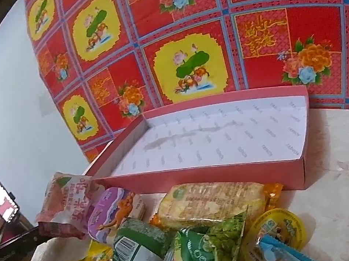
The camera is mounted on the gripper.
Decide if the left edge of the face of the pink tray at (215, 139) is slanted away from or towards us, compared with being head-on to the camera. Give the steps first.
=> Normal (right, down, forward): (-0.39, -0.84, -0.38)
Result: Away from us.
